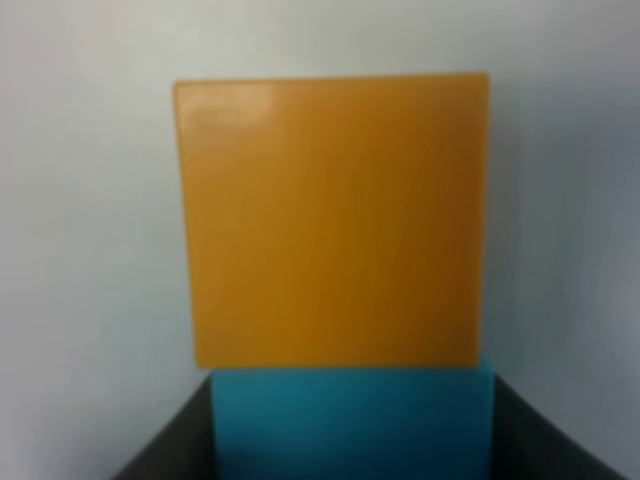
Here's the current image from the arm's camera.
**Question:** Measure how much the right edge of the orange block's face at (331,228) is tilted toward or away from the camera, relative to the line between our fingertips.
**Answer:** toward the camera by 4°

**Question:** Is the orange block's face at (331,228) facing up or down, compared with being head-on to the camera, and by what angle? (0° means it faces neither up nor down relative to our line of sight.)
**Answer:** down by 14°

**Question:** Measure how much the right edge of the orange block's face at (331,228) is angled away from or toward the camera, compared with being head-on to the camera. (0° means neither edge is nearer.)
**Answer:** toward the camera by 1°

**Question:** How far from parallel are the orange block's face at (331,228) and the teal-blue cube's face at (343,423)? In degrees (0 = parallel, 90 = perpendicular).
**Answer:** 1°

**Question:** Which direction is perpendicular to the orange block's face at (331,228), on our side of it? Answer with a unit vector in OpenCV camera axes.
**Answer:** x=-0.04, y=0.26, z=-0.97

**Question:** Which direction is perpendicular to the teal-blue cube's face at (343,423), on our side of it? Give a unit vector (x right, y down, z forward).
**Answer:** x=-0.05, y=0.24, z=-0.97

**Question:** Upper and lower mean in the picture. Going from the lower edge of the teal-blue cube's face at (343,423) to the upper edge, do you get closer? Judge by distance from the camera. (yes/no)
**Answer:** yes

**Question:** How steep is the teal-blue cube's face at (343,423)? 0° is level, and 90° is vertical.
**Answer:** 3°

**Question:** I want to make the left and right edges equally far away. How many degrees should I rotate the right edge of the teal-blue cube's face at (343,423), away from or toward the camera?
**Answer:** turn it away from the camera by 1°

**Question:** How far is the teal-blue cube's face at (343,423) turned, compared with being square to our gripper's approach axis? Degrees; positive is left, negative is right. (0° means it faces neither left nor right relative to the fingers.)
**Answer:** 4

